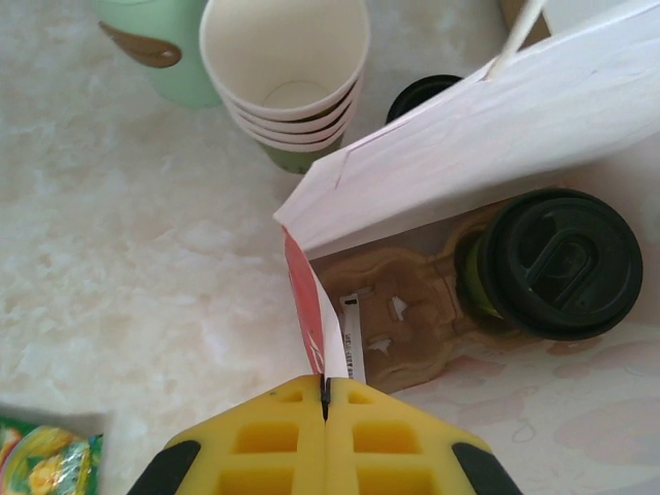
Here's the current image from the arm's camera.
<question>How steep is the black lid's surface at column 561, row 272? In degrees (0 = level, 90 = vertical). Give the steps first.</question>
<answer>Normal (right, down, forward): (-0.17, -0.02, -0.99)
Up: (0.00, -0.11, -0.99)
Result: 11°</answer>
